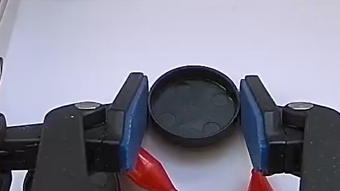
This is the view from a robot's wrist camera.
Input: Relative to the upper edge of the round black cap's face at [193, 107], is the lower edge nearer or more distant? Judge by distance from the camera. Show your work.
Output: Normal (right, down, forward): [-0.05, -0.28, -0.96]
Result: nearer
